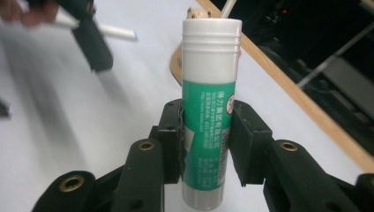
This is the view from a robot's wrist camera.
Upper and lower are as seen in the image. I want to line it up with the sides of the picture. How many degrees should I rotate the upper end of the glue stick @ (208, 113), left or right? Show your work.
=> Ends: upper (211, 18); lower (204, 210)
Result: turn it 2 deg left
